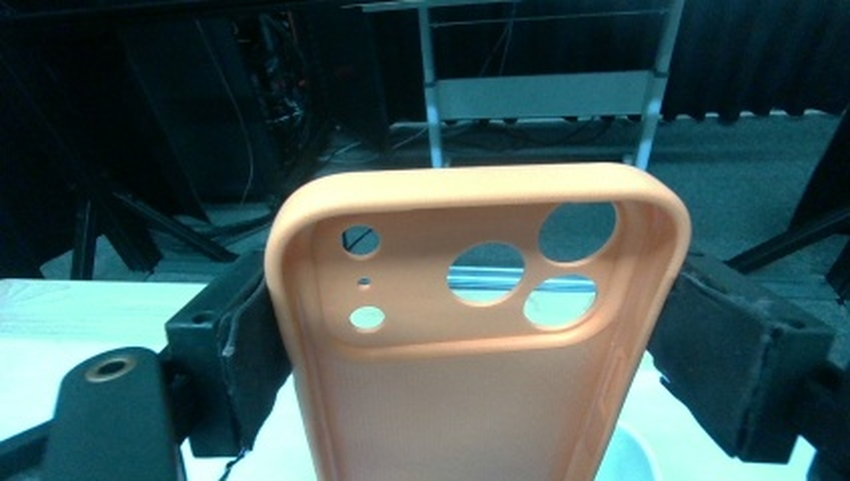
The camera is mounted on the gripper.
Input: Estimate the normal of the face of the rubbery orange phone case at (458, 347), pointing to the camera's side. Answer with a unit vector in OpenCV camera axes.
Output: x=0.06, y=0.43, z=-0.90
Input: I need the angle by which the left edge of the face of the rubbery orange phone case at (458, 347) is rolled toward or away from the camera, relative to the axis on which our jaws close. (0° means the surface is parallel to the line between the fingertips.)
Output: 3° toward
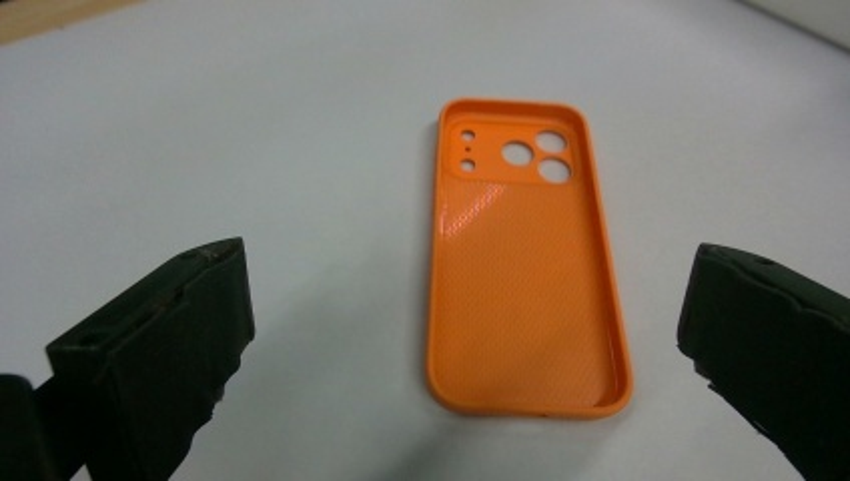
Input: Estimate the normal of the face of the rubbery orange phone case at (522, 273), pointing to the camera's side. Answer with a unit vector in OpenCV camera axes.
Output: x=0.04, y=-0.52, z=-0.85
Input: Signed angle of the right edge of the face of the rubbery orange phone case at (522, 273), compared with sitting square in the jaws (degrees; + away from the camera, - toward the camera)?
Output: 2
